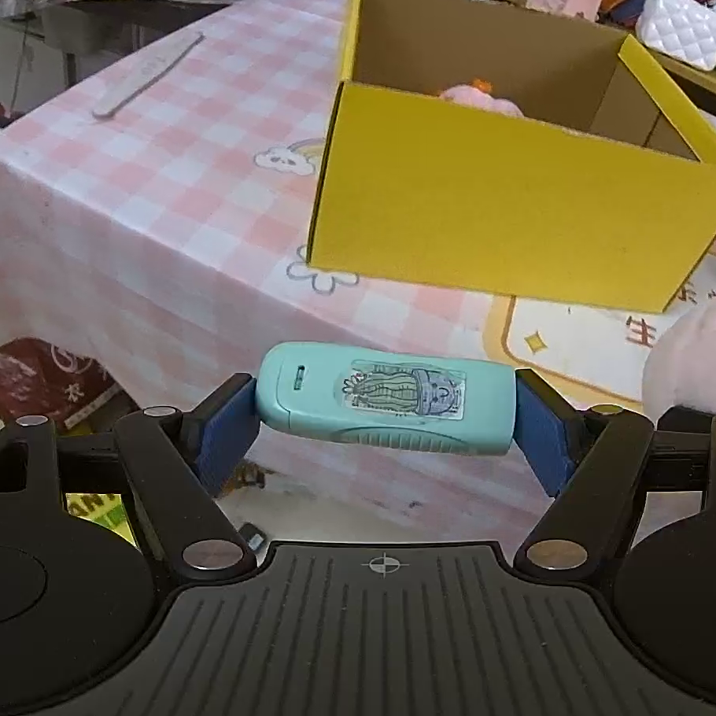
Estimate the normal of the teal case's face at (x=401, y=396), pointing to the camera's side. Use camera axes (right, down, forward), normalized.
x=-0.09, y=-0.51, z=-0.85
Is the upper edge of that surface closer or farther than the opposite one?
Farther
